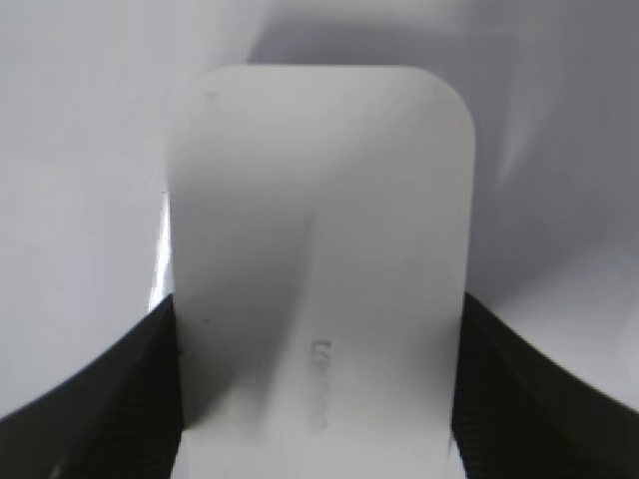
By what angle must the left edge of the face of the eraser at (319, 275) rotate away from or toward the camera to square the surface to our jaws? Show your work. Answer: Normal (right, down, forward): x=-0.01, y=0.27, z=-0.96
Line between the fingertips: x=1.00, y=-0.01, z=0.02
Result: Turn it toward the camera by 2 deg.
